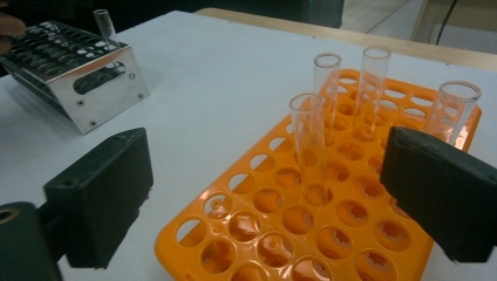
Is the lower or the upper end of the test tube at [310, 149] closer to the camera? upper
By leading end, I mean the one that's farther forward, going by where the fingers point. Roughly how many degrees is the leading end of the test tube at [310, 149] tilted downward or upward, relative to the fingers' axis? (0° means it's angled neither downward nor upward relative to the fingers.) down by 65 deg
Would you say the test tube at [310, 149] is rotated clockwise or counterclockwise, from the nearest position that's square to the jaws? CCW
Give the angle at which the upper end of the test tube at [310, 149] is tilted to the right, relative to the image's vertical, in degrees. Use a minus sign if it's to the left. -7
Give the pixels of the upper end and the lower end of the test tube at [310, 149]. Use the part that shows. [304, 93] and [317, 205]
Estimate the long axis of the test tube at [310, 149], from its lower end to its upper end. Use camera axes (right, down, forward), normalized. (-0.24, -0.71, -0.66)
